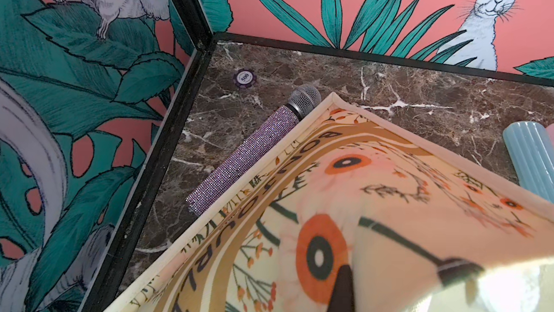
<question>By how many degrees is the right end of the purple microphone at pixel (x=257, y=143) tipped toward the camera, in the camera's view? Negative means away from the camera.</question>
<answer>-8</answer>
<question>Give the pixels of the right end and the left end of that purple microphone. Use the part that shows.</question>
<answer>(x=316, y=88) and (x=188, y=209)</answer>
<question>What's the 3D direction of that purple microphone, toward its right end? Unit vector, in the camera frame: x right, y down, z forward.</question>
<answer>[0.71, -0.69, 0.15]</answer>
